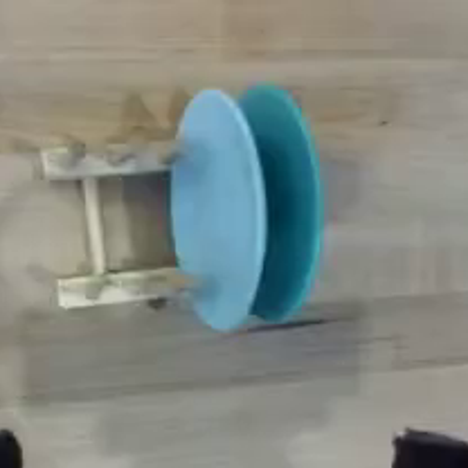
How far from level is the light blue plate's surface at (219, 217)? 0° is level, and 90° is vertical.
83°
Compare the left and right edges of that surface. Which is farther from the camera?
left
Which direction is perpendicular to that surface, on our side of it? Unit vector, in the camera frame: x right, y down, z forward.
x=-0.92, y=0.06, z=-0.39
